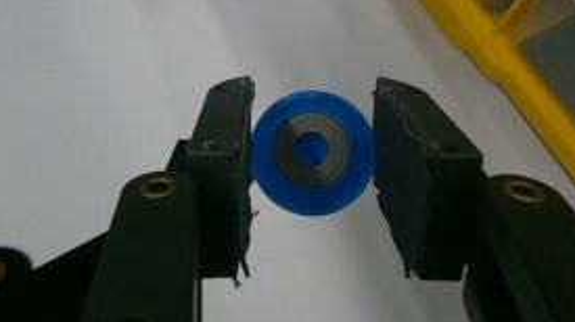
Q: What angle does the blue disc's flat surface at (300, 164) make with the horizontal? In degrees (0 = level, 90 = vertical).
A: 15 deg
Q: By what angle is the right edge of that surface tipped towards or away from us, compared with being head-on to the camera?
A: away from us by 1 deg
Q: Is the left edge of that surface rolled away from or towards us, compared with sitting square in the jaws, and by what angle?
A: away from us by 3 deg
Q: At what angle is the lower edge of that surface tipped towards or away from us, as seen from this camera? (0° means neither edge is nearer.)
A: 0 deg
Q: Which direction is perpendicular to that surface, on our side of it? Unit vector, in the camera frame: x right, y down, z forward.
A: x=-0.01, y=0.00, z=-1.00
